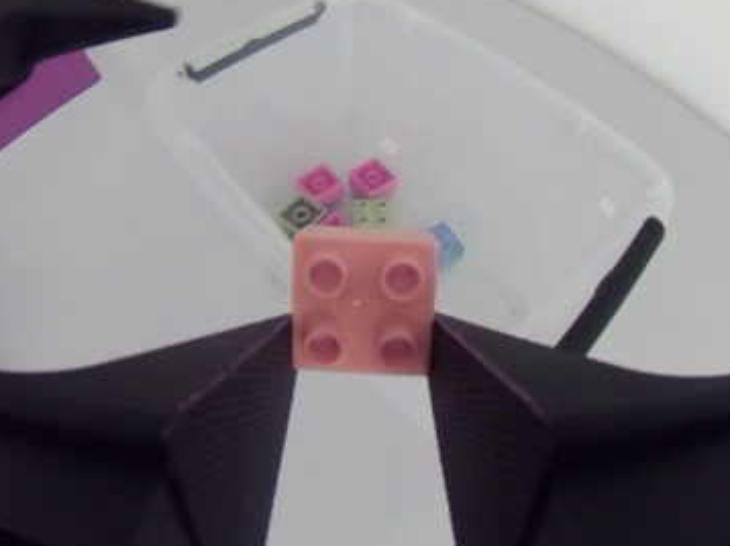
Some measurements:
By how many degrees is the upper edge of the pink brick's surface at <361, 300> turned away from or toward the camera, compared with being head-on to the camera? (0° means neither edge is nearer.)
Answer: Toward by 16°
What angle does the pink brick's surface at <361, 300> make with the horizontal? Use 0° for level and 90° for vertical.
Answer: 40°
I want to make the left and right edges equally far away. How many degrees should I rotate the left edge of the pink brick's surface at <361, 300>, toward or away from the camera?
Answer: Turn it toward the camera by 3°
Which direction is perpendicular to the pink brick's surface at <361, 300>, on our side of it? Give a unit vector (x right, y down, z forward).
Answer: [-0.04, 0.22, -0.97]
